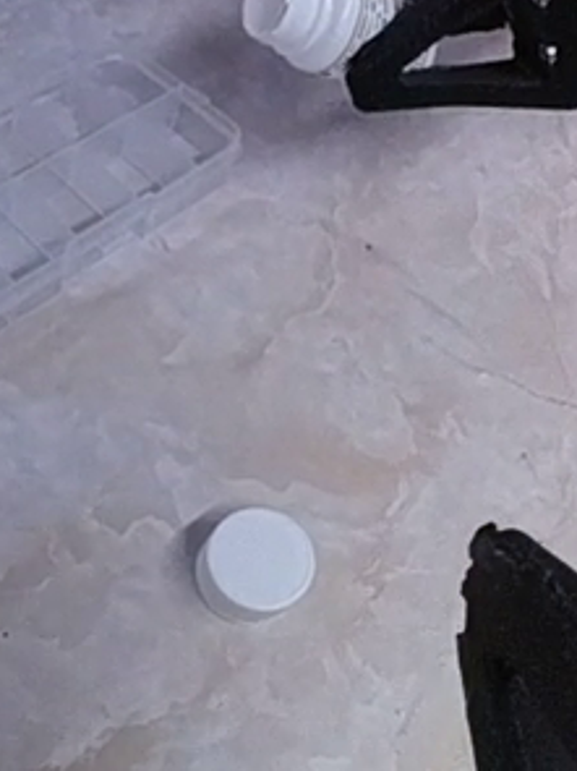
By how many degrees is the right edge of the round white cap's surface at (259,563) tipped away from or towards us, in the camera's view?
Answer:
Away by 16 deg.
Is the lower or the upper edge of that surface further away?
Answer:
Upper.
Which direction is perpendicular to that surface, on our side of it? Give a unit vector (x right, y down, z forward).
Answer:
[0.28, -0.48, -0.83]
